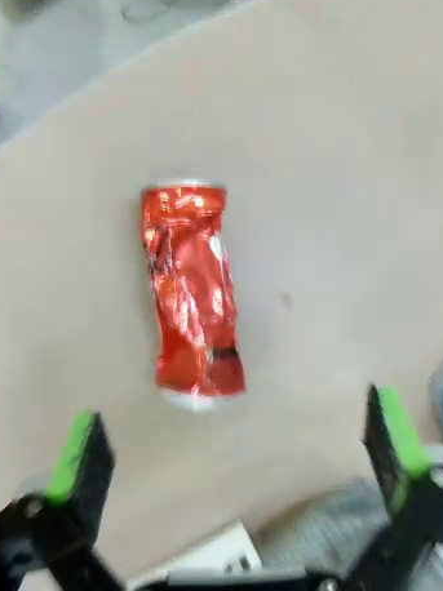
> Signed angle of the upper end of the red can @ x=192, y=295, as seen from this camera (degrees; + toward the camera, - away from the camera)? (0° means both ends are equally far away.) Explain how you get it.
Ends: upper x=176, y=182; lower x=208, y=408
Axis, lower to upper (right, down, forward): x=-0.14, y=-0.99, z=-0.09
Result: 5
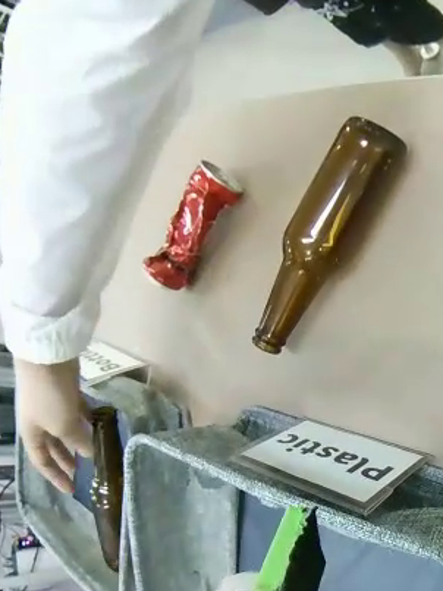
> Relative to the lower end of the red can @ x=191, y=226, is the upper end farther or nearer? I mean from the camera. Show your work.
Ends: upper x=220, y=168; lower x=164, y=286
Axis, lower to upper (right, down, forward): x=0.41, y=-0.84, z=-0.35
Result: nearer
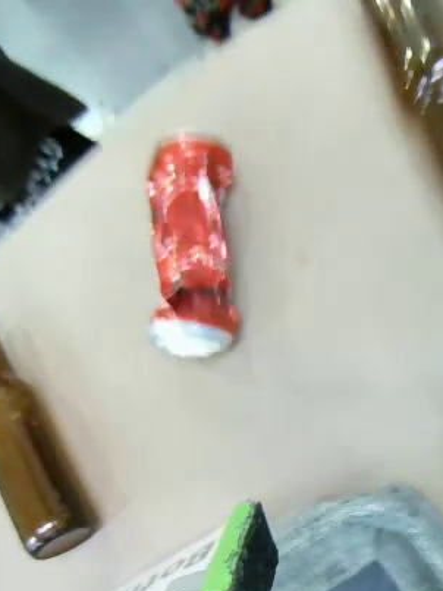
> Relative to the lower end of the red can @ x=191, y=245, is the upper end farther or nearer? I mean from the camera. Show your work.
Ends: upper x=188, y=133; lower x=199, y=356
Axis, lower to upper (right, down, forward): x=-0.09, y=-0.96, z=0.26
Result: farther
